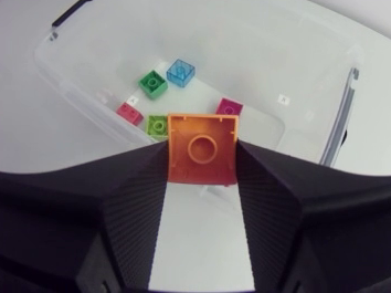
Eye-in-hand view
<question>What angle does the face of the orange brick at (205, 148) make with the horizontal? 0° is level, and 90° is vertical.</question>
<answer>26°</answer>
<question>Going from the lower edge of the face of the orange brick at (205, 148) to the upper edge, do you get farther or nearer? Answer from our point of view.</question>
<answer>nearer</answer>
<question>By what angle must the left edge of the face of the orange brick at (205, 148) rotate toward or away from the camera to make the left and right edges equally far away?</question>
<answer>0°</answer>
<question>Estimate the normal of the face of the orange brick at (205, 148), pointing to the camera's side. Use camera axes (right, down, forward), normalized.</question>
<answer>[-0.05, 0.15, -0.99]</answer>
